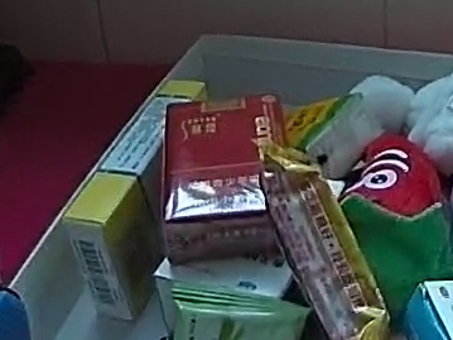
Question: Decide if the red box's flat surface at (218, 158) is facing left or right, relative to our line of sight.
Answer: Left.

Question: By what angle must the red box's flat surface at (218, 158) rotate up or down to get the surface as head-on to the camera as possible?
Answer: Turn it down by 54 degrees.

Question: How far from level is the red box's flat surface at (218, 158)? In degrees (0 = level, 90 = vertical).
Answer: 1 degree.

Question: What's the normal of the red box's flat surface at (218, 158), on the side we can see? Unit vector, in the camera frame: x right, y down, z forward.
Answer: [-0.12, -0.80, -0.59]

